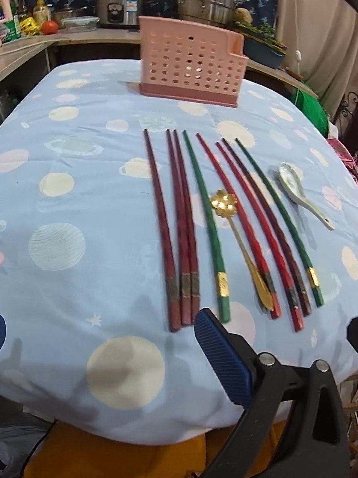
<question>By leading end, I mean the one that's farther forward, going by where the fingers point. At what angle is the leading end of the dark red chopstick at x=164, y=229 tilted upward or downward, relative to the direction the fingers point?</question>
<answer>44° up</answer>
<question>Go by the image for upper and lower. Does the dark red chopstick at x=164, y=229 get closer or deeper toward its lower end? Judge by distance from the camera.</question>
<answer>closer</answer>
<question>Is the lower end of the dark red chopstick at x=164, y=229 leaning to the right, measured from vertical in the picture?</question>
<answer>yes</answer>
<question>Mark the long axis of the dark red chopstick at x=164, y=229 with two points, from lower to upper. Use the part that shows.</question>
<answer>x=174, y=331 and x=144, y=129</answer>
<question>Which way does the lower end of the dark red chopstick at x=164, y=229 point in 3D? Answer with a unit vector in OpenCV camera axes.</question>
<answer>x=0.15, y=0.85, z=-0.50</answer>
